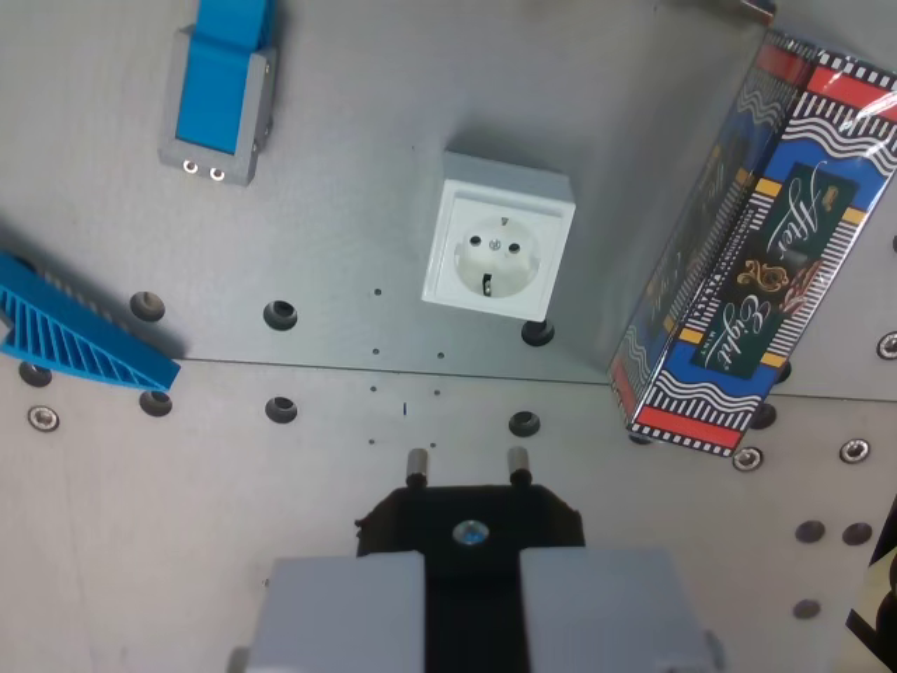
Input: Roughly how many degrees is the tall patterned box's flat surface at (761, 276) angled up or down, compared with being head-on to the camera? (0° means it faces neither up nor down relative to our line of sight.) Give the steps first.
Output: Normal (right, down, forward): x=0.00, y=0.43, z=-0.90
Result: Down by 23 degrees
